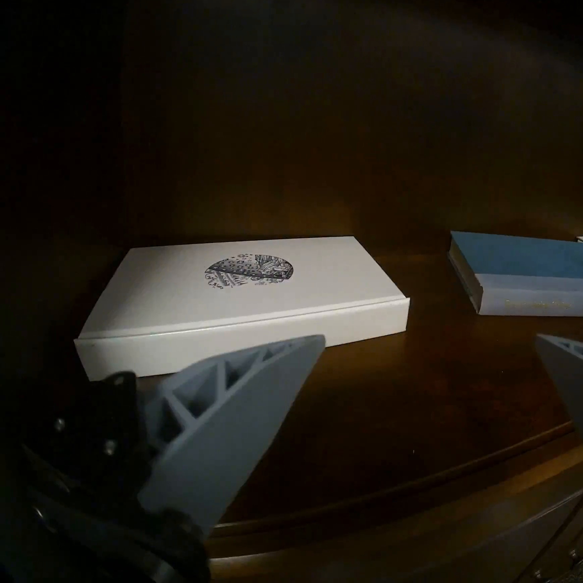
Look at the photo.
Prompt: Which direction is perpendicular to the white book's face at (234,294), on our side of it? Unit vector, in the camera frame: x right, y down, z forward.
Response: (-0.04, -0.87, -0.49)

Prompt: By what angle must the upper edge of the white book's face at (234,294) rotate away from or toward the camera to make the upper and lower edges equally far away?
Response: turn it toward the camera by 61 degrees

